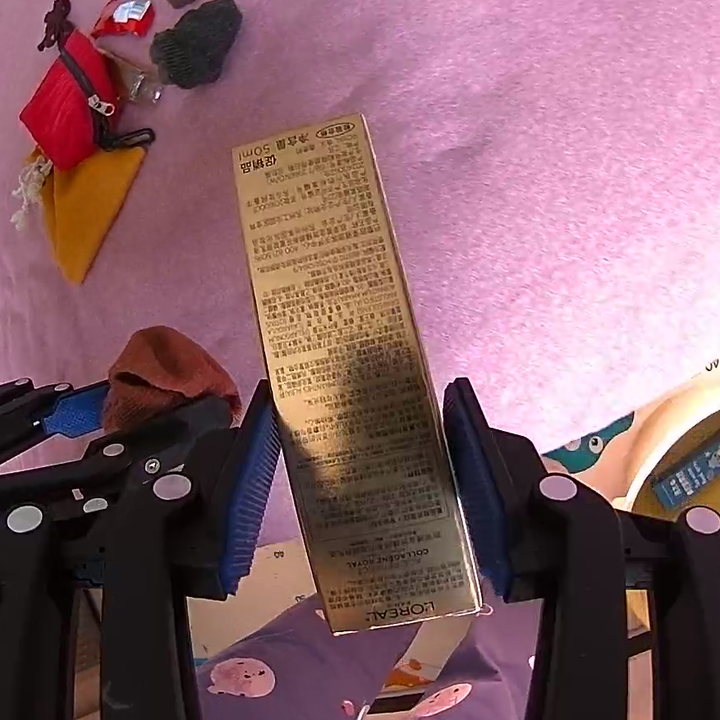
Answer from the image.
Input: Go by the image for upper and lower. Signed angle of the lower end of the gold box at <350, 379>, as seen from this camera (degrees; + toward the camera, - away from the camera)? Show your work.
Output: Ends: lower <402, 630>; upper <302, 123>
Axis, upper to lower (right, down, forward): x=0.19, y=0.98, z=-0.06
Result: 2
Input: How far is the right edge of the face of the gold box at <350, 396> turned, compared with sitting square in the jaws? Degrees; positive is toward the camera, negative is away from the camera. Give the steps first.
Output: Normal (right, down, forward): x=-0.14, y=-0.03, z=-0.99
Line between the fingertips: x=1.00, y=0.00, z=0.00
Result: 8
